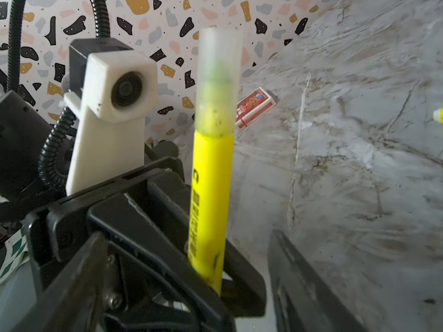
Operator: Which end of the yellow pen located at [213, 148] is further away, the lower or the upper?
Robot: The lower end
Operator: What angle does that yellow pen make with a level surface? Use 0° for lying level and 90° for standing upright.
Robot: 49 degrees
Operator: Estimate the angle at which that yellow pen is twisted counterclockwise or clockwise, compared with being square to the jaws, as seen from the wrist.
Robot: 3 degrees clockwise
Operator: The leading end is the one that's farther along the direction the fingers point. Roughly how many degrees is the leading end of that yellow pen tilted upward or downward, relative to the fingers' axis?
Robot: 75 degrees upward
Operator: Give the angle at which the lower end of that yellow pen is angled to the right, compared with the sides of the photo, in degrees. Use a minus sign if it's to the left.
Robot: -4
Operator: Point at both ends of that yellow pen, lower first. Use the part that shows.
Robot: [203, 291] and [221, 28]
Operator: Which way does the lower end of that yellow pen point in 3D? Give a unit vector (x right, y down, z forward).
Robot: [-0.09, 0.90, 0.44]
